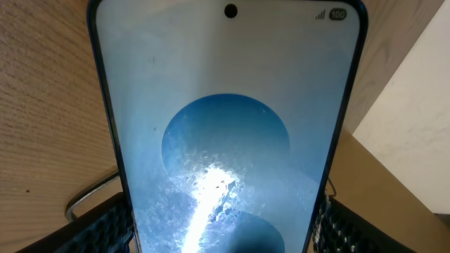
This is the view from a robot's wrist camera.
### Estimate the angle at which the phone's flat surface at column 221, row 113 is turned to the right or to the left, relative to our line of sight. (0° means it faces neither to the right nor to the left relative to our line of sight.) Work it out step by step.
Normal (right, down, forward): (0.00, 0.38, -0.93)
Result: Left by 1 degree

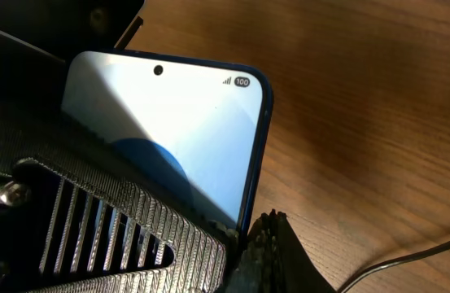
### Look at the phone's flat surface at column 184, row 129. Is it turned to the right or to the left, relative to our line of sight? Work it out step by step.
Normal (right, down, forward): (-0.38, -0.05, -0.92)
Result: Left

